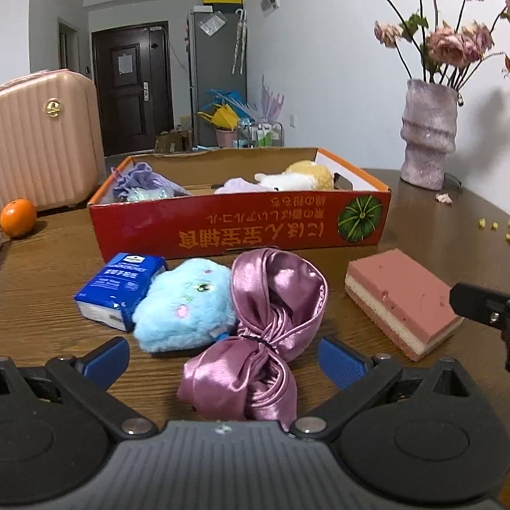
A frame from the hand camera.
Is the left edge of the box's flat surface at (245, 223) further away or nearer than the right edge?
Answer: nearer
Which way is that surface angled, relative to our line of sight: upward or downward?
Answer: down
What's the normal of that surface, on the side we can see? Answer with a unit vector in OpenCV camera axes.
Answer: [0.18, 0.55, -0.81]
